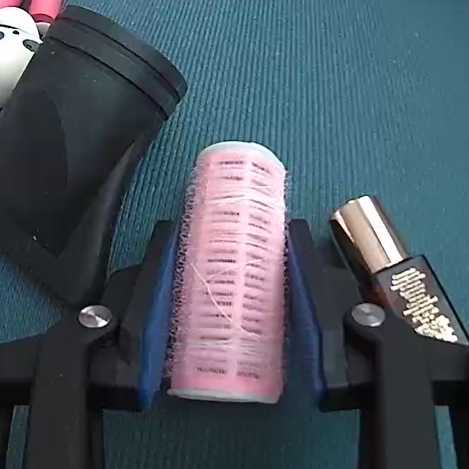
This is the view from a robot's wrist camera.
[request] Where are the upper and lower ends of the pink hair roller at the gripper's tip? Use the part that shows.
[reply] (240,141) and (224,402)
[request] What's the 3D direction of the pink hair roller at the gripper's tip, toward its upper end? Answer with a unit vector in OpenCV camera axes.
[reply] (0.05, -0.90, 0.44)
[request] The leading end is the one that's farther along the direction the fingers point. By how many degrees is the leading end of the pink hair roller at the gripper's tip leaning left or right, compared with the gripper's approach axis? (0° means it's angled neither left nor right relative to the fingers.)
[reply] Right by 4 degrees.
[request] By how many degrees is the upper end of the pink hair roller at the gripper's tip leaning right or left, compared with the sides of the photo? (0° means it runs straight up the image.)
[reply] Right by 4 degrees.
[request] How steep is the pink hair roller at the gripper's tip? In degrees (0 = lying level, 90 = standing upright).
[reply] 2 degrees.
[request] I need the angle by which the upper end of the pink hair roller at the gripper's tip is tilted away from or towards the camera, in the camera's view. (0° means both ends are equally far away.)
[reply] Away by 23 degrees.
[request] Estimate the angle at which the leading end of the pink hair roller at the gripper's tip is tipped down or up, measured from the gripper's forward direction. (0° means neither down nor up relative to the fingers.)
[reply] Up by 35 degrees.
